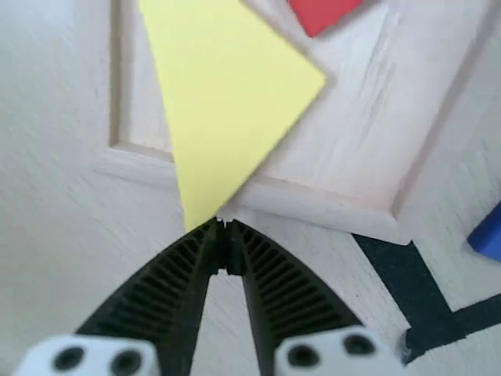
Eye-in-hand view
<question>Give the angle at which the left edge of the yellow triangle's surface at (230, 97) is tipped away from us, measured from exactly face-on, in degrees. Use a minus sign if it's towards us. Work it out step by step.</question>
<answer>Normal (right, down, forward): [-0.05, 0.46, -0.88]
Result: 6</answer>
